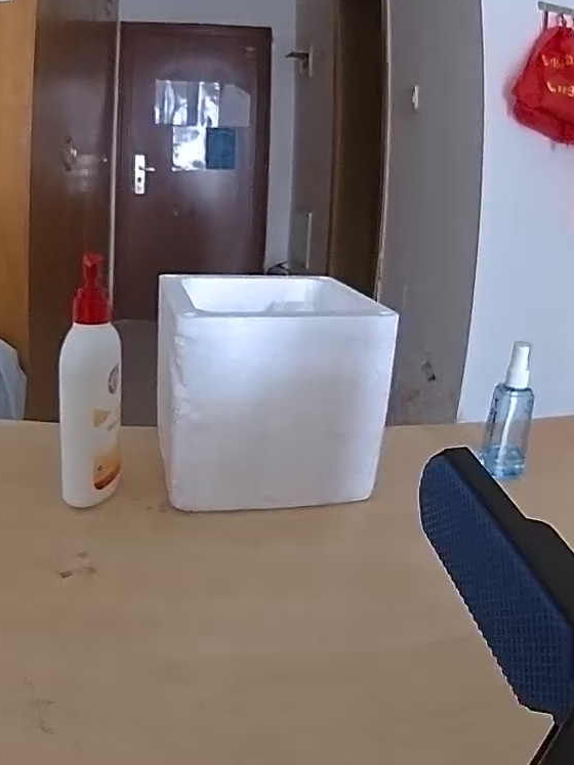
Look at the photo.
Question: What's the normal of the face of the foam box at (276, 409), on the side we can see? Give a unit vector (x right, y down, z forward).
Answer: x=0.25, y=0.33, z=-0.91

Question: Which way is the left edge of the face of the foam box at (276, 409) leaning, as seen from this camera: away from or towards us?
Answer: Towards.

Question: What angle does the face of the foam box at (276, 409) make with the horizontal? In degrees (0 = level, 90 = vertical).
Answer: 88 degrees.

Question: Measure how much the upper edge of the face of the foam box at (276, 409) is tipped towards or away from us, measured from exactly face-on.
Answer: 23 degrees towards.

